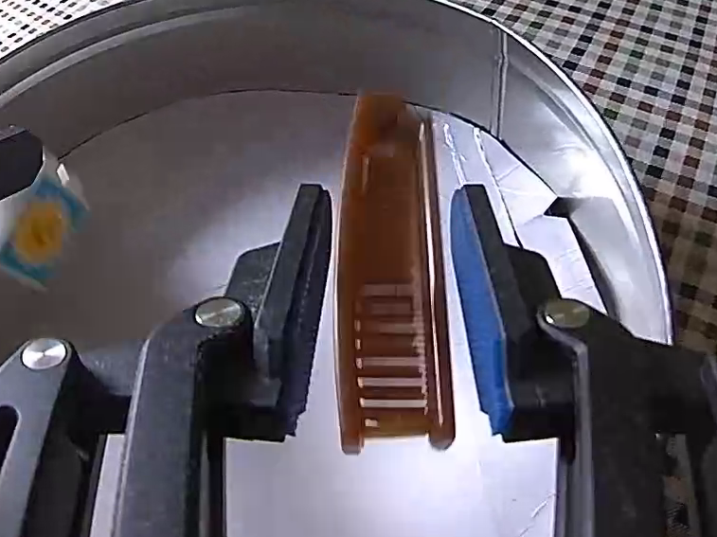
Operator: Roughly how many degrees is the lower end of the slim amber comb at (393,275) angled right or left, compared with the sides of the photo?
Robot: 1° left
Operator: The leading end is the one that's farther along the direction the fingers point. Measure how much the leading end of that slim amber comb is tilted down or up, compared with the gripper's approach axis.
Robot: 34° up
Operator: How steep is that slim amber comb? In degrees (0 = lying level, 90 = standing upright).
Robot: 12°
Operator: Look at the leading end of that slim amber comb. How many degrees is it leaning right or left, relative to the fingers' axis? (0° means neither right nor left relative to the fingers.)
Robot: 1° right
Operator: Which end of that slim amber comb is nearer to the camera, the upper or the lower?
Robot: lower
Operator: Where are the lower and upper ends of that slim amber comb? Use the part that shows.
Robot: (390,454) and (395,95)
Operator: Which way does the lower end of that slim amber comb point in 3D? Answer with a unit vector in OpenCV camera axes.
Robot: [-0.04, 0.94, -0.34]
